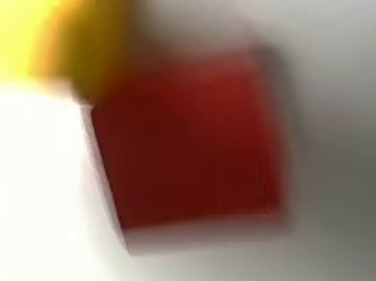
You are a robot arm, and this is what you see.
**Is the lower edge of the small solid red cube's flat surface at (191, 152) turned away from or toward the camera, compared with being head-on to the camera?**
Away.

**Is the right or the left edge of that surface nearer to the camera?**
Right.

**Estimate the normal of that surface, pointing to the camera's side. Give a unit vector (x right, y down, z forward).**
[-0.16, 0.19, -0.97]

